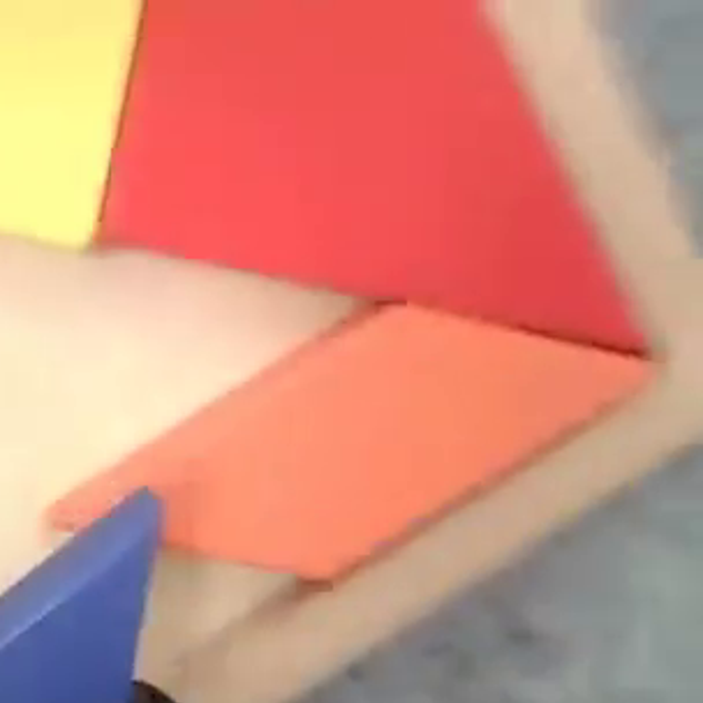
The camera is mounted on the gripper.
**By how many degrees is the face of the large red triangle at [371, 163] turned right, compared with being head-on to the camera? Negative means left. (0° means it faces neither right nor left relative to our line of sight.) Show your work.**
Normal (right, down, forward): [0.41, 0.07, -0.91]
Result: 25

